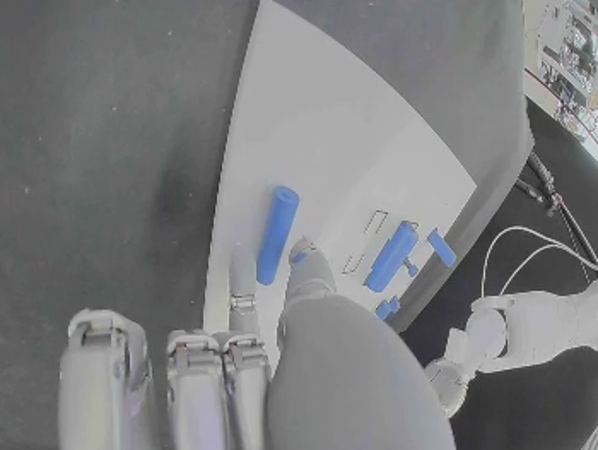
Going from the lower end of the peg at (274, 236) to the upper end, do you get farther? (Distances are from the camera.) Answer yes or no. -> no
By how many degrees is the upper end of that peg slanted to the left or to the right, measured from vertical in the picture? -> 17° to the right
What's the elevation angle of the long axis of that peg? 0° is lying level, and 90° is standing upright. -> 3°
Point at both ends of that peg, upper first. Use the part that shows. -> (289, 189) and (260, 284)
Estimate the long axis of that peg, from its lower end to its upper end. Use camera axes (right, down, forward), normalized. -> x=0.35, y=-0.78, z=-0.52
